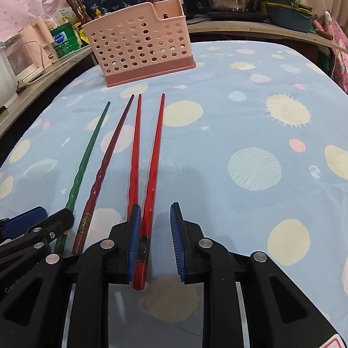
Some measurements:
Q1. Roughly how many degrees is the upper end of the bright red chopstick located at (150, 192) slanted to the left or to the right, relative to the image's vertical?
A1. To the right by 7°.

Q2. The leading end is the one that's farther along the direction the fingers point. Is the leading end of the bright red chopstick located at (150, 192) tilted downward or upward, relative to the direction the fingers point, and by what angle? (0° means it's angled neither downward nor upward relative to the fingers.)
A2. Upward by 36°.

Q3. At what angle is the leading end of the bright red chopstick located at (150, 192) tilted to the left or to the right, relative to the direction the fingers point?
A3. To the right by 7°.

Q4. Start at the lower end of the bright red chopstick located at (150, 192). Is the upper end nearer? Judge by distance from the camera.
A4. No.

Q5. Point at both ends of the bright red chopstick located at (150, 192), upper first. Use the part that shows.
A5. (163, 93) and (138, 290)

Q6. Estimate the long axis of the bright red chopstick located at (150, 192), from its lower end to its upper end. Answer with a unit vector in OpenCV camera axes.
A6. x=0.03, y=-0.80, z=0.60

